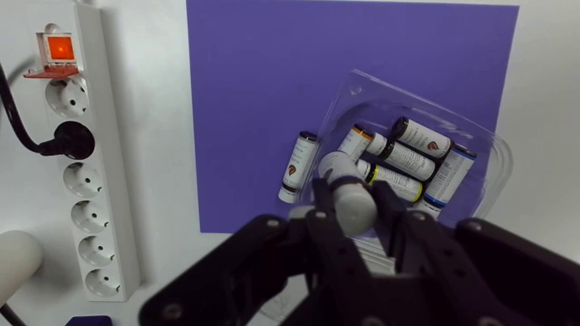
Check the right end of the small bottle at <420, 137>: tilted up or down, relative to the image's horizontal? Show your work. Ends: right <448, 152>; left <394, 124>
Result: Down.
